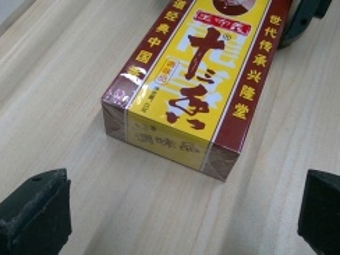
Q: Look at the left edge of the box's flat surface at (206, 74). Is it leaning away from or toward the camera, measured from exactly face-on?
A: Toward the camera.
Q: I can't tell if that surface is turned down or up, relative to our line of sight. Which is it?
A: Up.
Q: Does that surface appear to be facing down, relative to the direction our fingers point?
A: No.
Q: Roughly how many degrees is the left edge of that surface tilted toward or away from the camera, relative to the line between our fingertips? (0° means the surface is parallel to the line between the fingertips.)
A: Toward the camera by 4°.
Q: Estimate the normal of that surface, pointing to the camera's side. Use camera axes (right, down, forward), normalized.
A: (0.10, -0.57, -0.81)
